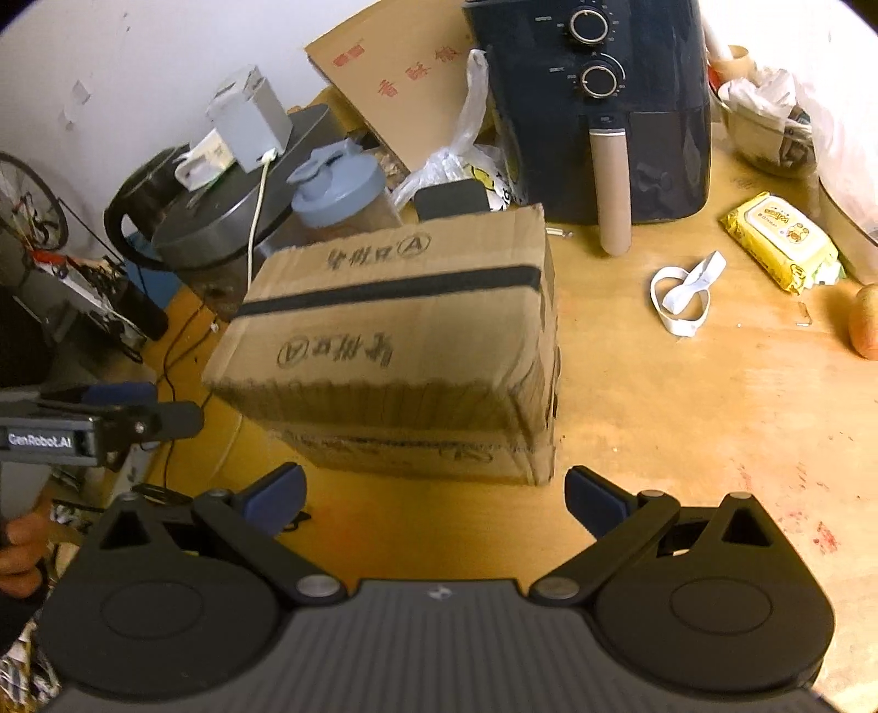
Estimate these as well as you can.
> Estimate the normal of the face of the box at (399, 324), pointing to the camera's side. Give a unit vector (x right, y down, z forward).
[-0.33, -0.55, -0.77]
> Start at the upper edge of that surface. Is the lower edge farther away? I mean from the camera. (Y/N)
N
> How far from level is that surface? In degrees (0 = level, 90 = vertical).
1 degree
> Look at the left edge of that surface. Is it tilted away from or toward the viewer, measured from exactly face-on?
away
